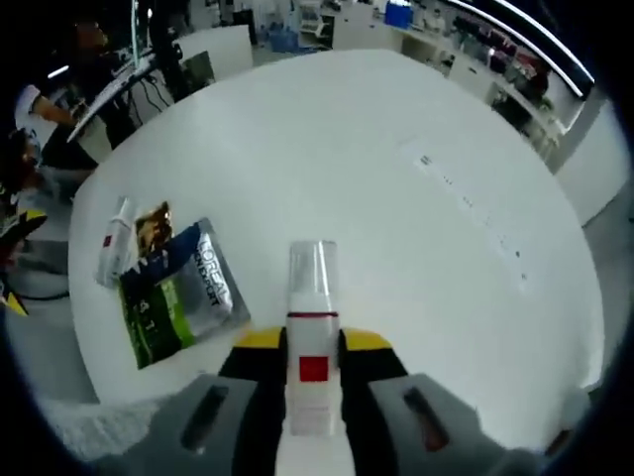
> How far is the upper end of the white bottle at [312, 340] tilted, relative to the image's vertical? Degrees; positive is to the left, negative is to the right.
2
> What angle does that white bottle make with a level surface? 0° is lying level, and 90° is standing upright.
6 deg
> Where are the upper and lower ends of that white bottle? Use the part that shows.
[310, 240] and [315, 437]
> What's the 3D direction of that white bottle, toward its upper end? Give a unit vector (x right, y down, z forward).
(-0.03, -0.95, 0.30)
